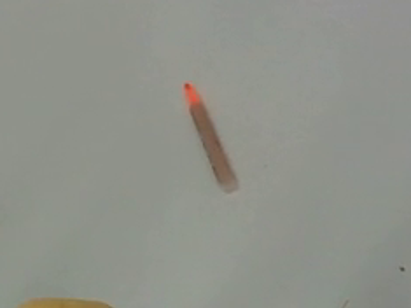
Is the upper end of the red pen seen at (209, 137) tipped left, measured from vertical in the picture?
Yes
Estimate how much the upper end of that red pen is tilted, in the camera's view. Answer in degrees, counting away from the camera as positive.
35
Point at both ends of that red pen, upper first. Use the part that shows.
(186, 82) and (231, 191)
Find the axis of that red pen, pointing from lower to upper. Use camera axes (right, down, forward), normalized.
x=-0.32, y=-0.77, z=0.56
